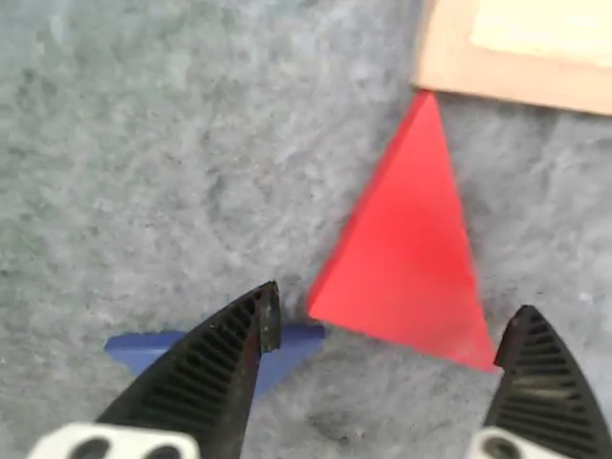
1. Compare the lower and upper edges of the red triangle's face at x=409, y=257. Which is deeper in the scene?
lower
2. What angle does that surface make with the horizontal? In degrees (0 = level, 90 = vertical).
3°
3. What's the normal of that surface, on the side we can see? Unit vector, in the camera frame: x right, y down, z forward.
(0.05, 0.42, -0.91)
